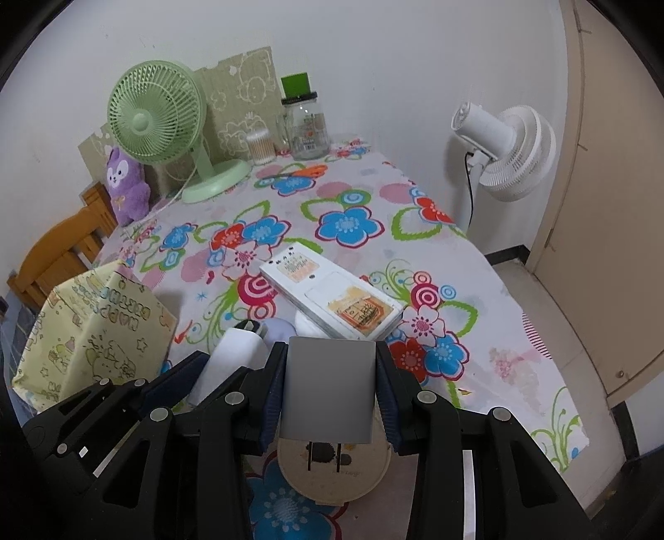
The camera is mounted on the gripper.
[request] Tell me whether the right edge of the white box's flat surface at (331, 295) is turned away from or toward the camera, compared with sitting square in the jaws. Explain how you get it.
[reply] Normal (right, down, forward): x=-0.17, y=-0.72, z=-0.68
Line between the fingertips: x=1.00, y=0.00, z=0.01
Result: toward
